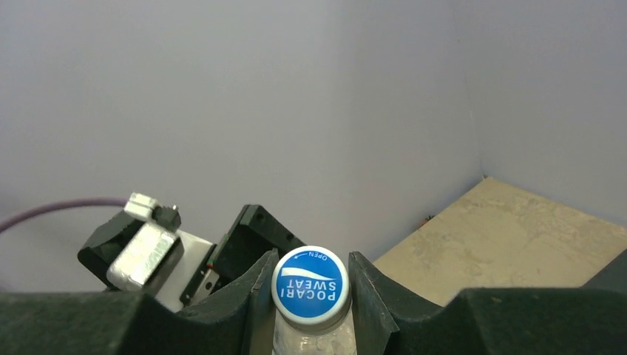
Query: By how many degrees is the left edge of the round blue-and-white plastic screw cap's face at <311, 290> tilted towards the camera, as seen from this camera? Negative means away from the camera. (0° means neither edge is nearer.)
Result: -6
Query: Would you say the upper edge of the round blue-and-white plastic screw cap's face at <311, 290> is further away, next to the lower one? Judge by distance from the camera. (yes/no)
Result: Yes
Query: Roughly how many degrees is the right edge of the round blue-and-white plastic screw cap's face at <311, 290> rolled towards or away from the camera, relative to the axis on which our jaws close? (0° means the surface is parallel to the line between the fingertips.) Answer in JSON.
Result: {"direction": "towards", "degrees": 5}
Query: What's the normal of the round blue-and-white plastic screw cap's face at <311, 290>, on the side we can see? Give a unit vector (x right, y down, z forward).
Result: x=-0.10, y=-0.53, z=-0.84
